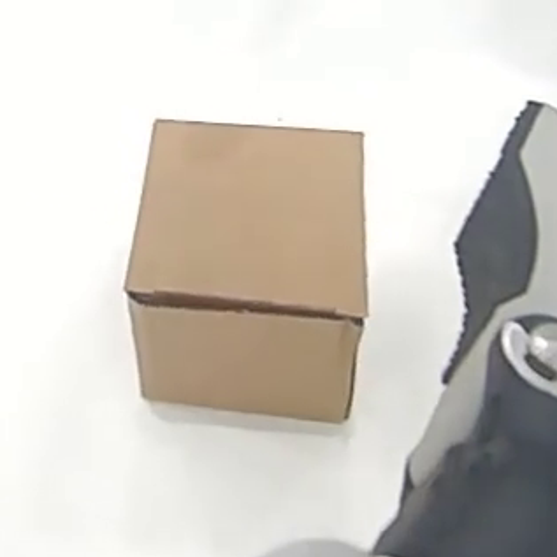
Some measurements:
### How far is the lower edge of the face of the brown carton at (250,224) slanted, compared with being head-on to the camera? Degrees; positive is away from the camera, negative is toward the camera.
-33

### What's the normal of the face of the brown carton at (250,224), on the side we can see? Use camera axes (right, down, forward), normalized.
x=0.04, y=-0.50, z=-0.87

